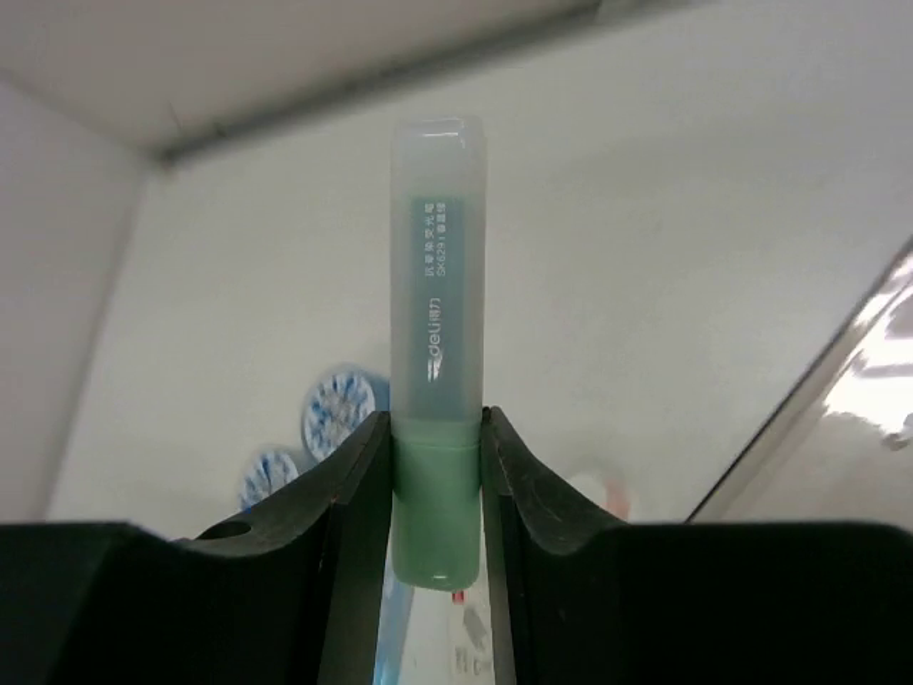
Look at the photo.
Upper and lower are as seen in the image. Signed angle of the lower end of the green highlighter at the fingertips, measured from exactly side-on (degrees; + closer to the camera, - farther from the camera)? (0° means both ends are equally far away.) -2
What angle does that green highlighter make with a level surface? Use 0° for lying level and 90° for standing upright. 16°
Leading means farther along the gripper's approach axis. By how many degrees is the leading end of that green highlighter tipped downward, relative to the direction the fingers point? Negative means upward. -41
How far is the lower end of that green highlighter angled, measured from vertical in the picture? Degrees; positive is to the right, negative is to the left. 0
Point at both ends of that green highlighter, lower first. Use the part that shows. x=438, y=590 and x=438, y=116
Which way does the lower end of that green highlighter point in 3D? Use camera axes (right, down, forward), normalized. [0.00, 1.00, 0.02]
